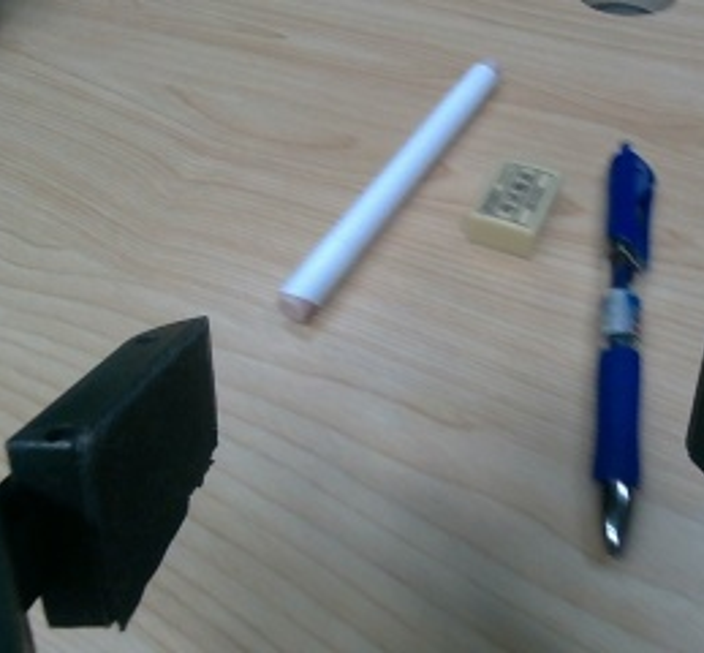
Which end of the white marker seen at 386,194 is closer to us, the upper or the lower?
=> Lower
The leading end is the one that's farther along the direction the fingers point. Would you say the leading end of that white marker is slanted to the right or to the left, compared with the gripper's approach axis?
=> Right
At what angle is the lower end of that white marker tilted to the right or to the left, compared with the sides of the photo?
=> 40° left
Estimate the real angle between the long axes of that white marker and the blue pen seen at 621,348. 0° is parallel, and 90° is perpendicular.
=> 15°
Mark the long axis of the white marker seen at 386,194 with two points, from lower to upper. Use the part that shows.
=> 286,315 and 495,63
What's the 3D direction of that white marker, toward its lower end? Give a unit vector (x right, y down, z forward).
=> [-0.53, 0.71, -0.46]
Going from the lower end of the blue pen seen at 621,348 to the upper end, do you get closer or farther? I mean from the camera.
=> Farther
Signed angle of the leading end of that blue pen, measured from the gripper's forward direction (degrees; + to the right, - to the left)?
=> 18
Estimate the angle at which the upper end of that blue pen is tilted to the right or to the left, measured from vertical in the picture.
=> 3° right
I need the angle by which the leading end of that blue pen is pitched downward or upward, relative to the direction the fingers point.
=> 37° up
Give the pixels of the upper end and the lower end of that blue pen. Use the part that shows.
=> 631,145 and 610,553
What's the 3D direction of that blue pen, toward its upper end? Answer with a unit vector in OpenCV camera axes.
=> [0.29, -0.79, 0.54]
